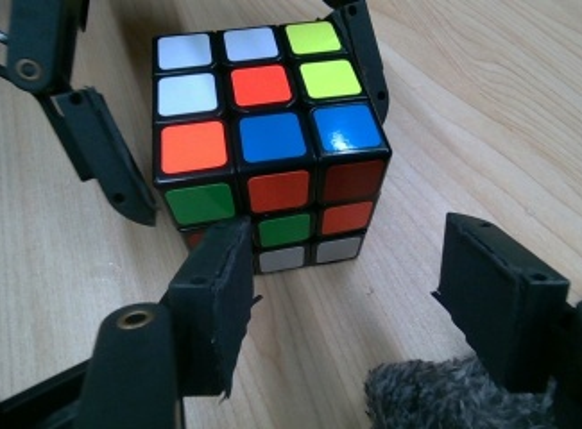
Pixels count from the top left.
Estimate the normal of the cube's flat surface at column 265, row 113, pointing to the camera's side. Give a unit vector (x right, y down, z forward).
x=0.00, y=-0.49, z=-0.87
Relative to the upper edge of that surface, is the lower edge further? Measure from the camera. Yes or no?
No.
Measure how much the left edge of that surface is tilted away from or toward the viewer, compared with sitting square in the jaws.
Toward the viewer by 2°.
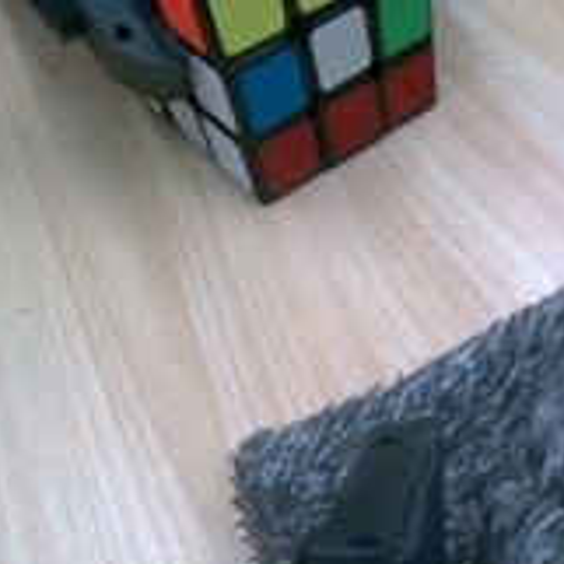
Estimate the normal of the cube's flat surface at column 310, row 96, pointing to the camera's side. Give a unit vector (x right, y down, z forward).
x=0.54, y=0.54, z=-0.65
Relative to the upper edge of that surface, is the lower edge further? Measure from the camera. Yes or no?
Yes.
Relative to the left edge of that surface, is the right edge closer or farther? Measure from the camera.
Farther.
